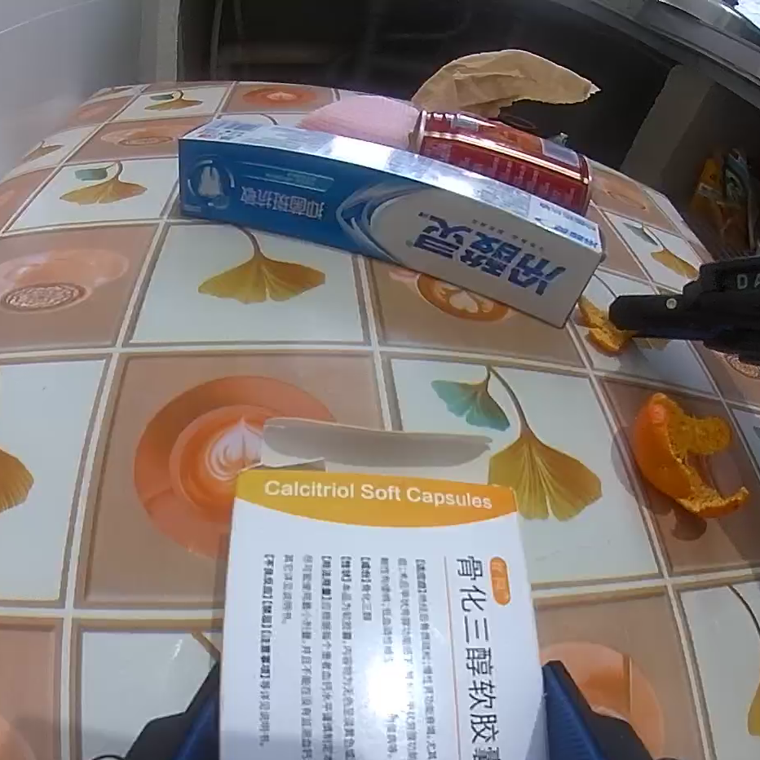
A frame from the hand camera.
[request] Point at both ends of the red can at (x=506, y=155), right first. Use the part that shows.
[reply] (x=594, y=193) and (x=414, y=126)
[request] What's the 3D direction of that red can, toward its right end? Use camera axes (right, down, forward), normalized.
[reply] [0.96, 0.26, 0.07]
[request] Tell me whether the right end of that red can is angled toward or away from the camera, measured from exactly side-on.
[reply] Away.
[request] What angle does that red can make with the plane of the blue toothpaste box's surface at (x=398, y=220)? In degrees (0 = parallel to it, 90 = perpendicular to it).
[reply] 8°.
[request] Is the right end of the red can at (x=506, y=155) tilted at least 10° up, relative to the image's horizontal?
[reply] No.
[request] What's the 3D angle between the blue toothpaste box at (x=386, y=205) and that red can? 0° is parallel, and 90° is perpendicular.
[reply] 9°.
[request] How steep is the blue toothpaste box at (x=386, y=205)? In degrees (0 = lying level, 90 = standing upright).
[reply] 1°.
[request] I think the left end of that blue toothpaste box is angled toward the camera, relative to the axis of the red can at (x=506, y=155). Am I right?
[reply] No.
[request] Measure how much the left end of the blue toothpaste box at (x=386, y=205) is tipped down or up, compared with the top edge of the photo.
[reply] 17° up.
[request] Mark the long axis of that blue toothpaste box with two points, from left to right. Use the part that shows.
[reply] (x=173, y=161) and (x=586, y=288)
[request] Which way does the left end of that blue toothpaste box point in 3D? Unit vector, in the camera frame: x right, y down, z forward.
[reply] [-0.94, -0.35, 0.04]
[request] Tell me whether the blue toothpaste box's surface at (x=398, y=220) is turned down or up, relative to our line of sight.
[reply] Down.
